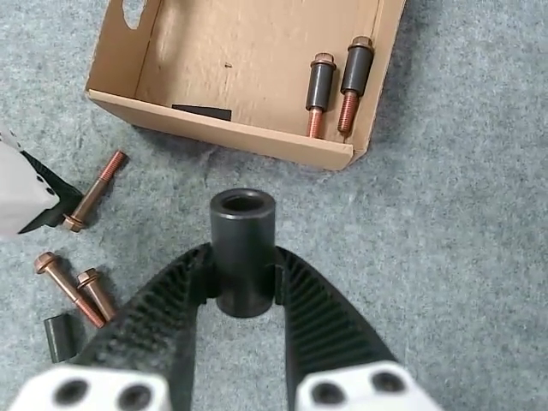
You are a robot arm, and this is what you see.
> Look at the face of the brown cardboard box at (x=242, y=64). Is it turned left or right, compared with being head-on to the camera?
Left.
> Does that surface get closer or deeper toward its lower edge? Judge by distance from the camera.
Closer.
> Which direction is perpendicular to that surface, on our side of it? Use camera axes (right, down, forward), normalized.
[-0.07, -0.09, -0.99]
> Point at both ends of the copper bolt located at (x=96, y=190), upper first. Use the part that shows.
(x=122, y=152) and (x=69, y=229)
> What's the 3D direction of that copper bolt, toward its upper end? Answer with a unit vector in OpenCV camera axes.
[0.52, -0.85, 0.12]
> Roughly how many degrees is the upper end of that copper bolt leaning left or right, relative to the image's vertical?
Right by 35 degrees.
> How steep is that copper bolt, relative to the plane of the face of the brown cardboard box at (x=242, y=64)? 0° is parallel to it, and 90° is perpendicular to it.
5 degrees.
